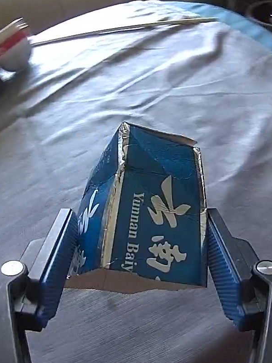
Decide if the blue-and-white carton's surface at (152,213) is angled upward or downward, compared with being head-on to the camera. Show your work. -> Normal (right, down, forward): x=0.23, y=-0.45, z=-0.86
Result: Up.
